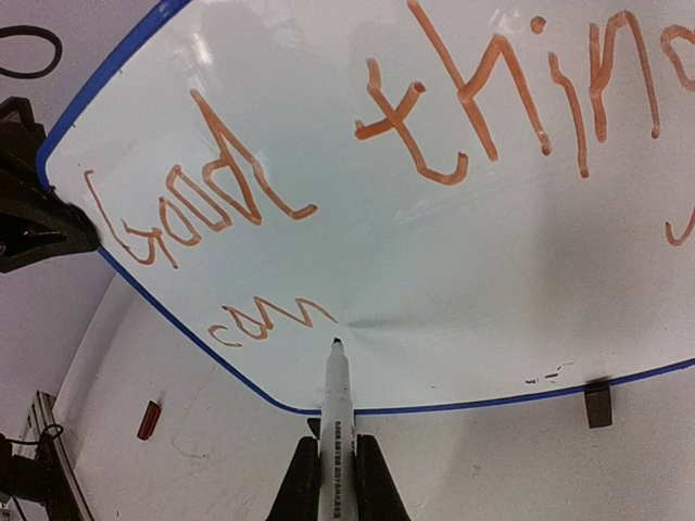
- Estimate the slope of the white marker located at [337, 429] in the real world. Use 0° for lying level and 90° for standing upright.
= 32°
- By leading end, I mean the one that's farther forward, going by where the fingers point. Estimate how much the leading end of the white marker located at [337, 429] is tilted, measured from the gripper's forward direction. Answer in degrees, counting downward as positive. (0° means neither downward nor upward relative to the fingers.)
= 8
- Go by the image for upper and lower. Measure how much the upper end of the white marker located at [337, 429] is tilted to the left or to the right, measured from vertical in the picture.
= 0°
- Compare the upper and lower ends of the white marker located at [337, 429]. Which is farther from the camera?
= upper
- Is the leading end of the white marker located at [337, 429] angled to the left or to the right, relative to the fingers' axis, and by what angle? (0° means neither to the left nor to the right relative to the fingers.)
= 0°
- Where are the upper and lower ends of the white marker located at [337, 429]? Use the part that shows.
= [337, 339] and [337, 520]
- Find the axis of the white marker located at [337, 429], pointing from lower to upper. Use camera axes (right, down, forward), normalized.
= x=-0.03, y=-0.31, z=0.95
